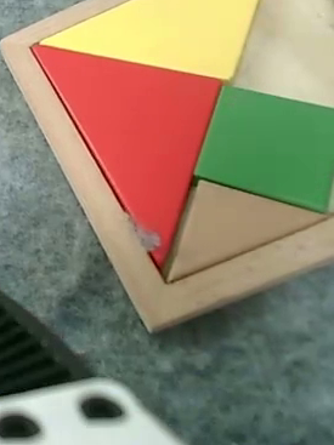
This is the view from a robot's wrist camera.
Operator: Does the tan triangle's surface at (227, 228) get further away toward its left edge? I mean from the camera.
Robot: no
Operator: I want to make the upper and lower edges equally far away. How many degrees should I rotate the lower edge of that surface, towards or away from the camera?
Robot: turn it 19 degrees away from the camera
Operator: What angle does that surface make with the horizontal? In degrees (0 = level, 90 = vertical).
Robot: 2 degrees
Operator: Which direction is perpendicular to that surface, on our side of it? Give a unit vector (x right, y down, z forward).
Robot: x=0.07, y=-0.34, z=-0.94
